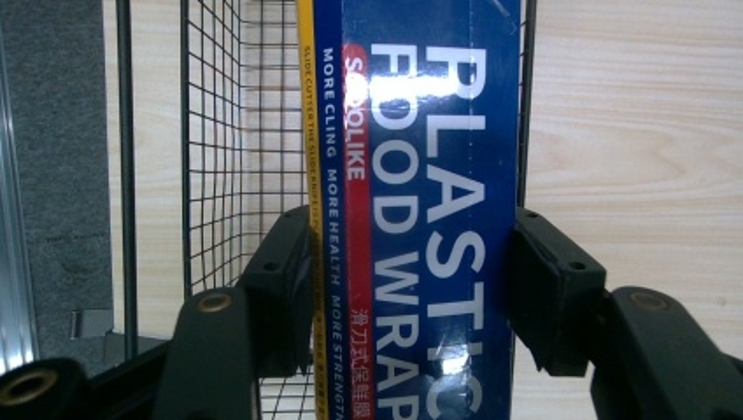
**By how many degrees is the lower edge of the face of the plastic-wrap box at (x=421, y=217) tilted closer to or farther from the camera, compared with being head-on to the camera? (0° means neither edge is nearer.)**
Farther by 7 degrees

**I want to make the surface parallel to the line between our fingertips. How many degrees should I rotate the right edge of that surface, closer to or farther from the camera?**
Turn it closer to the camera by 8 degrees

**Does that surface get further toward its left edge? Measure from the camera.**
No

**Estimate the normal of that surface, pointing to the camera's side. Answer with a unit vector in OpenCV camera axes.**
[0.14, 0.10, -0.99]

